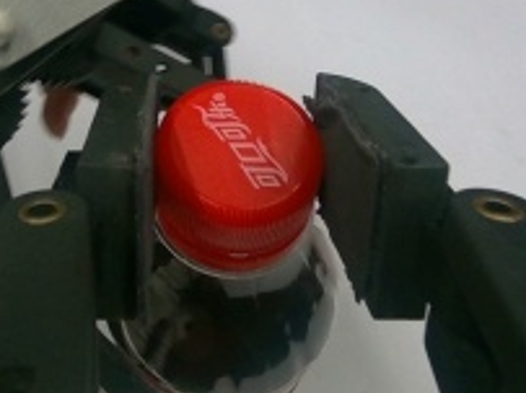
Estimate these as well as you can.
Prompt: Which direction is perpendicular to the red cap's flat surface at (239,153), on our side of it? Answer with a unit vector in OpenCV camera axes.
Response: x=0.19, y=-0.51, z=-0.84

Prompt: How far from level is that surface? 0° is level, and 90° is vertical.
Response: 6°.

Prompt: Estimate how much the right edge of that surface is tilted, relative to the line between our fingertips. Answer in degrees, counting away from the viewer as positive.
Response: 4

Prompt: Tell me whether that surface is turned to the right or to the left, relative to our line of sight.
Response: Right.

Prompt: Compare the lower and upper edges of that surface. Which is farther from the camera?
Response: Upper.

